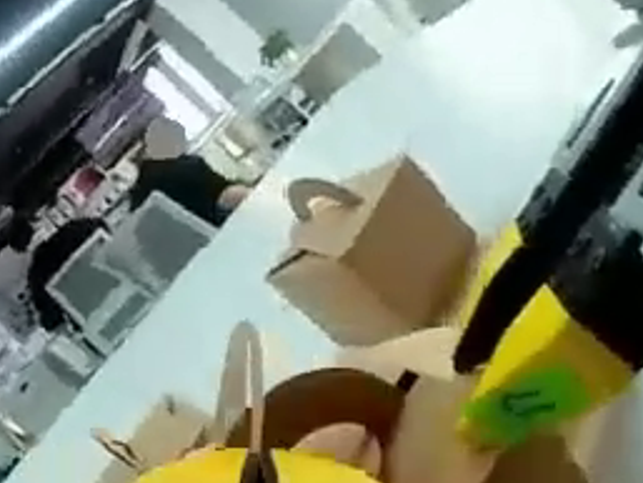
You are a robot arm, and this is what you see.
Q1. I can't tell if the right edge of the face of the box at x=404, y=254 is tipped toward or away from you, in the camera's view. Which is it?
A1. away

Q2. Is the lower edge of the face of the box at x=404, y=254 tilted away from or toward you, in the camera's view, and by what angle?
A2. 2° toward

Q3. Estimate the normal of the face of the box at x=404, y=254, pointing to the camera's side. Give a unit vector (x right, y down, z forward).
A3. (0.42, -0.05, -0.90)

